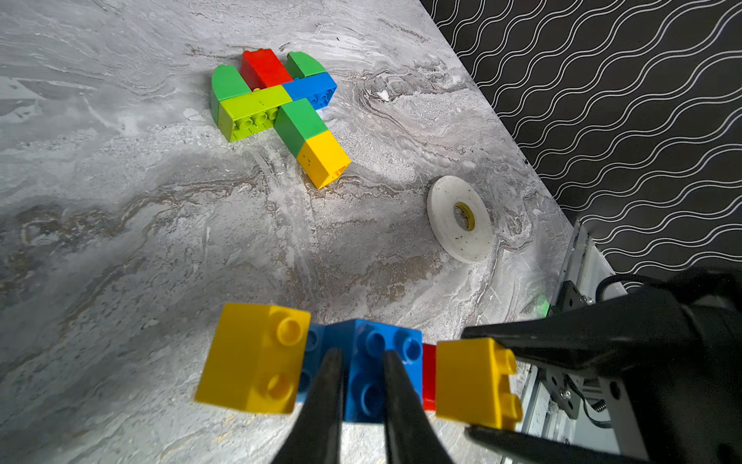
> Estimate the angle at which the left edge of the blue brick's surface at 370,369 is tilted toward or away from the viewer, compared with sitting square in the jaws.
23° toward.
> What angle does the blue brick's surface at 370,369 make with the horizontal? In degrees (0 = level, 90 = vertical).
8°.
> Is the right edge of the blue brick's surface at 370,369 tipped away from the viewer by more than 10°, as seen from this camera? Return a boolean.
True
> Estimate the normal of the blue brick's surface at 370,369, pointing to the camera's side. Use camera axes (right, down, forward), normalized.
[0.40, -0.42, -0.81]
